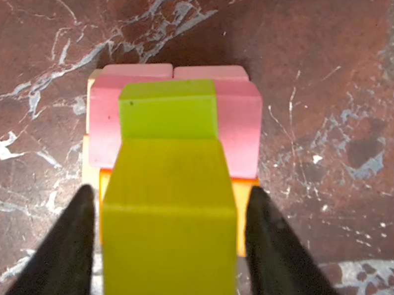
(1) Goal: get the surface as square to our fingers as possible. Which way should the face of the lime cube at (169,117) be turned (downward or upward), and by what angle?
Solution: Turn it down by 19°.
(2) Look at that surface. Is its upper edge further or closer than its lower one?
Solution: Closer.
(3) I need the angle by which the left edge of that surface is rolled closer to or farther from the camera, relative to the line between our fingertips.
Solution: Farther by 3°.
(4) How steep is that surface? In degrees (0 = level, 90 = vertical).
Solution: 1°.
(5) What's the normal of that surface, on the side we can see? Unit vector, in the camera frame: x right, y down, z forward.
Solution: [0.05, 0.47, -0.88]
